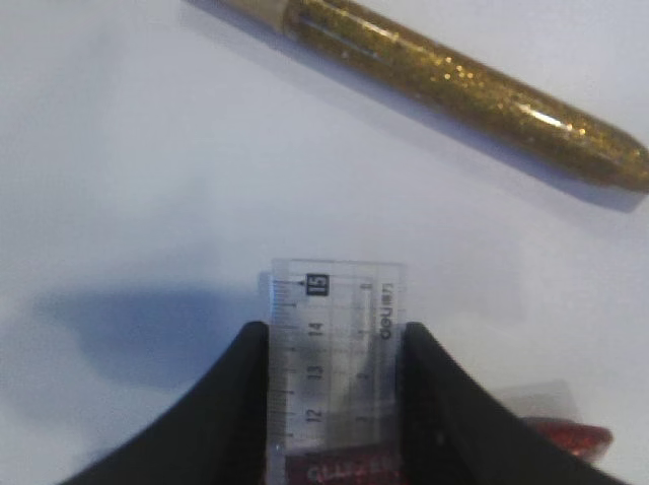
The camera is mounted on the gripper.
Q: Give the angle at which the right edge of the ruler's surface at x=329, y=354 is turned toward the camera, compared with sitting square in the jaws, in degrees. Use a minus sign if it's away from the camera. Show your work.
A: Normal (right, down, forward): x=-0.04, y=0.16, z=-0.99
Line between the fingertips: x=1.00, y=0.01, z=0.00
Result: 2
